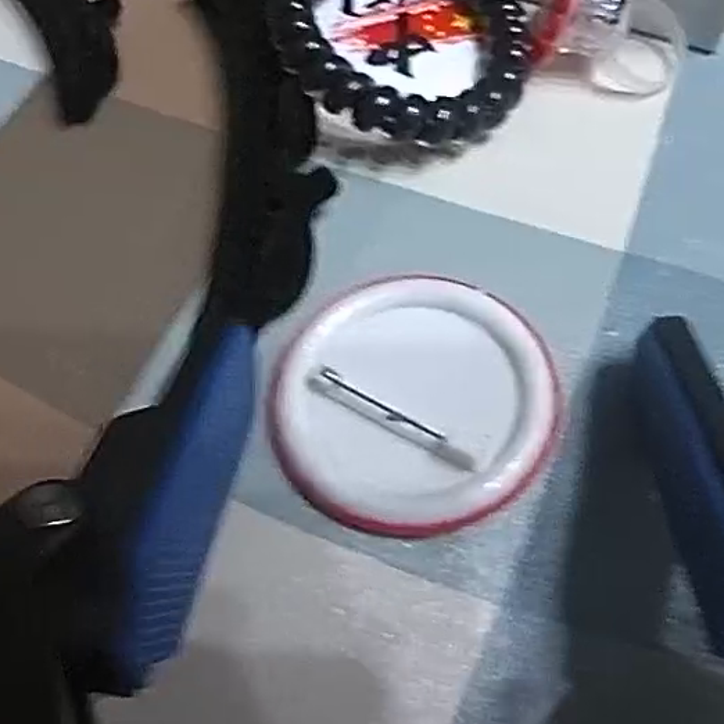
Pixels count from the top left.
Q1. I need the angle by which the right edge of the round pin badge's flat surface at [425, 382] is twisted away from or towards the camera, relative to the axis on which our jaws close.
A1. towards by 1 degree

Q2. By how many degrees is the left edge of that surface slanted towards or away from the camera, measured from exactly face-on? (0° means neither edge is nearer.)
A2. away by 2 degrees

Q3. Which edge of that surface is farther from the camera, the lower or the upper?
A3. upper

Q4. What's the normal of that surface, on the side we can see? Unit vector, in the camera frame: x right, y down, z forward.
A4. (-0.09, -0.45, -0.89)

